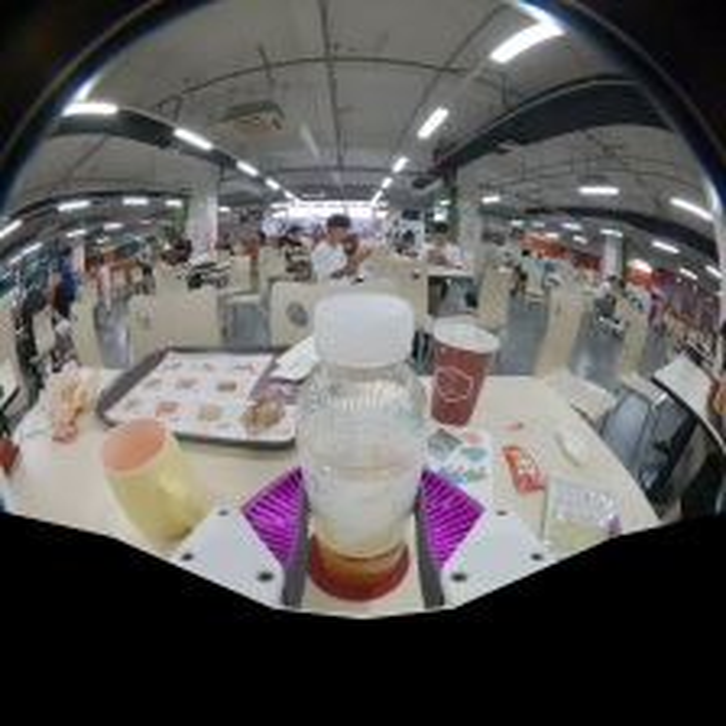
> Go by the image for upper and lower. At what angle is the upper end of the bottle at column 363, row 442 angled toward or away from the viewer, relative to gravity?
5 deg away from the viewer
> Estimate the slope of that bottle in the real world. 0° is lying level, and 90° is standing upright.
84 deg
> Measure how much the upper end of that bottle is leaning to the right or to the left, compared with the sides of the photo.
1 deg to the left
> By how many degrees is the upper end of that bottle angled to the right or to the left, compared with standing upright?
4 deg to the left
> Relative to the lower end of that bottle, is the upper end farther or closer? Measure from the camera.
Closer
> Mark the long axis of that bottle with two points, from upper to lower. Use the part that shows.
column 362, row 296 and column 365, row 585
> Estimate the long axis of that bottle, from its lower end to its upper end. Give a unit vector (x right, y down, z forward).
(-0.01, -0.95, -0.31)
